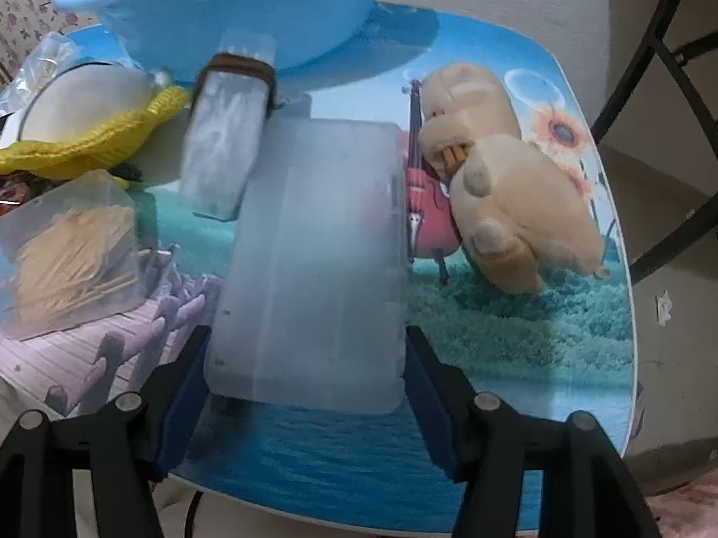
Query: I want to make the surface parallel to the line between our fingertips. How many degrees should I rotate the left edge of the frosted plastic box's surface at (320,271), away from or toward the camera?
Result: Turn it 3 degrees toward the camera.
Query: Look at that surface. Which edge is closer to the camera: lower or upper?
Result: Lower.
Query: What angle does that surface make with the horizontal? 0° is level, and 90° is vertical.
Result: 2 degrees.
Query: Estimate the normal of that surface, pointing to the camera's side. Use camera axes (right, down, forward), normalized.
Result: [0.08, -0.42, -0.91]
